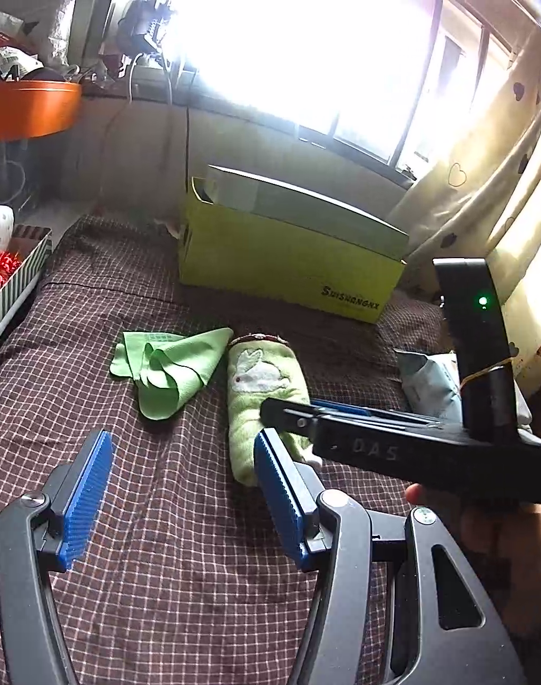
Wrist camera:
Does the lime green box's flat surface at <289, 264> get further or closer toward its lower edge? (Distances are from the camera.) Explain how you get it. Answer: Normal (right, down, forward): x=0.22, y=0.64, z=-0.74
Result: further
